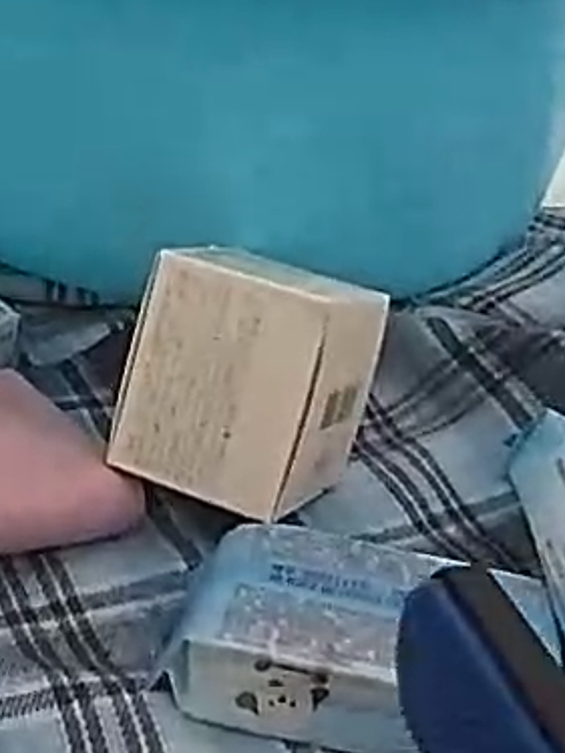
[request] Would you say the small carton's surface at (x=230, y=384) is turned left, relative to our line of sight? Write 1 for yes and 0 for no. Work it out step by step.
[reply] Normal (right, down, forward): (-0.28, 0.11, -0.95)
Result: 1
